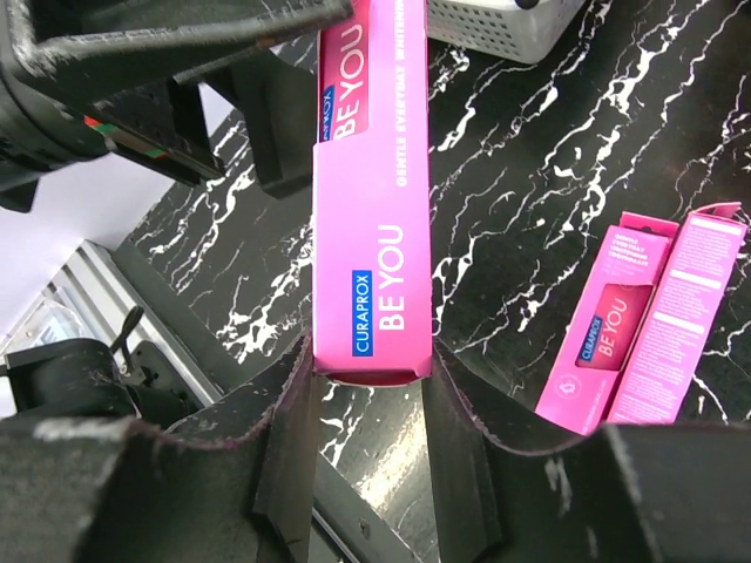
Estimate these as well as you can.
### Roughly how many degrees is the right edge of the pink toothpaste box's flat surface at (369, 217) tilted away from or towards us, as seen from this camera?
2° away

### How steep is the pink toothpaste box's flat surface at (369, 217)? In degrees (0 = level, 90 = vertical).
29°

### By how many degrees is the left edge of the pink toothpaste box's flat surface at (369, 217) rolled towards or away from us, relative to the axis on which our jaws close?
4° towards

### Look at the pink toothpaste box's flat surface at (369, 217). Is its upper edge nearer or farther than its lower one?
farther

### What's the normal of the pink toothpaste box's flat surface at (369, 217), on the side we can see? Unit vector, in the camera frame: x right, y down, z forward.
(0.05, -0.15, -0.99)

